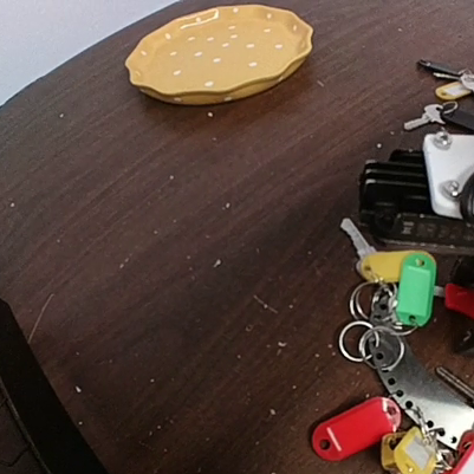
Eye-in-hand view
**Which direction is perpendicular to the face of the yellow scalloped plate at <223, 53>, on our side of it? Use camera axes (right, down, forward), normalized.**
[-0.15, -0.56, -0.82]

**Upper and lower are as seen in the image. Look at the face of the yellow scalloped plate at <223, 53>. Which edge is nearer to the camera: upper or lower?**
The lower edge

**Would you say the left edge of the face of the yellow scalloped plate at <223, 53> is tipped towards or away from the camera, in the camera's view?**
Away from the camera

